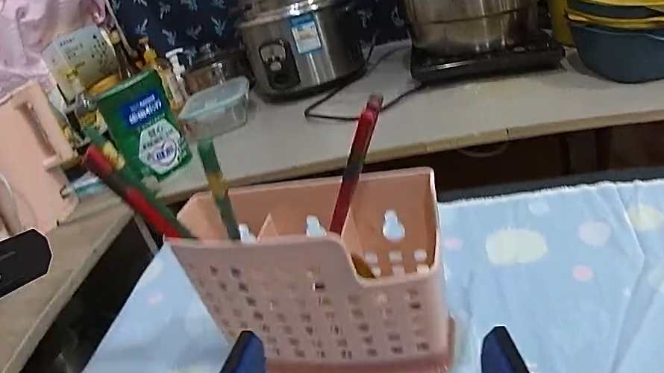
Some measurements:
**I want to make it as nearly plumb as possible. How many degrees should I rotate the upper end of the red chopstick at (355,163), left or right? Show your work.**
Ends: upper (376,94); lower (334,233)
Axis, lower to upper (right, down, forward): (0.21, -0.76, -0.61)
Up: (-0.26, -0.85, -0.46)
Result: turn it 26° left

